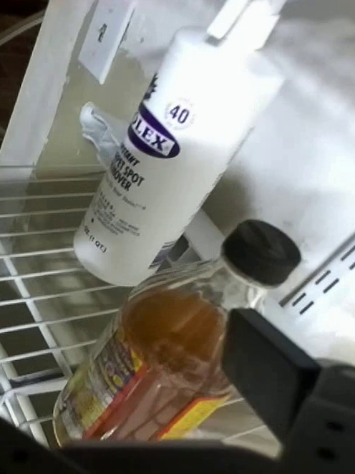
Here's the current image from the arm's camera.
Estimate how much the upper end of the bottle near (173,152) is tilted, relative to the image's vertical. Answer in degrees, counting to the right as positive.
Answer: 30
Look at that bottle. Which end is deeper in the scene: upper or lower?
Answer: The lower end
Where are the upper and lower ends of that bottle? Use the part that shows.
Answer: (261,0) and (100,278)
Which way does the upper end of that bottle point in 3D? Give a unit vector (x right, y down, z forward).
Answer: [0.46, -0.74, -0.49]
